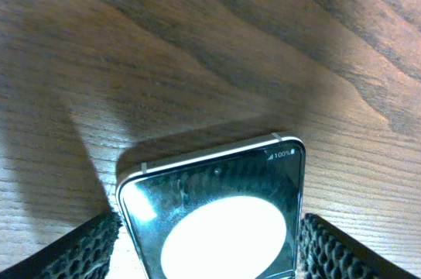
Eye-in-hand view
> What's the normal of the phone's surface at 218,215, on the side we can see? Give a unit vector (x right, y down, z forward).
(0.27, 0.40, -0.88)
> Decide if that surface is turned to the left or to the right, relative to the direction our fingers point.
right
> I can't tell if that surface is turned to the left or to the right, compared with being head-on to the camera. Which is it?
right
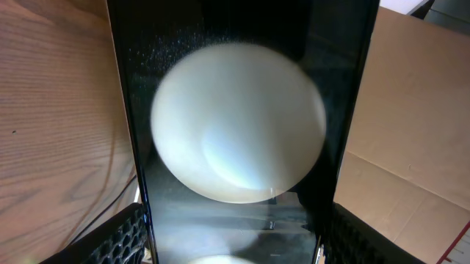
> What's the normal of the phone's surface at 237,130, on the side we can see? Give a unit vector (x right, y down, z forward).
(-0.03, 0.40, -0.92)
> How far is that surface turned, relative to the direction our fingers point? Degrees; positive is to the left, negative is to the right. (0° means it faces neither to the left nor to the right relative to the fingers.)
1
